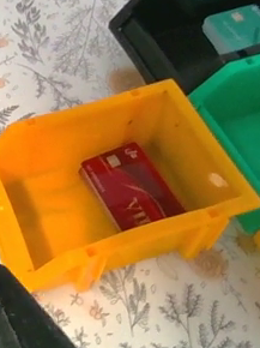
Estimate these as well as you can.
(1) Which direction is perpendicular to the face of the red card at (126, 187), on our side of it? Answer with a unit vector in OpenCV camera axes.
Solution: (0.16, -0.49, -0.85)
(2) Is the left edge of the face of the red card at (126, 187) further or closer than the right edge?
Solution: Closer.
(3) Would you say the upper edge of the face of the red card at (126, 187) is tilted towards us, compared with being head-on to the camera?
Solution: Nope.
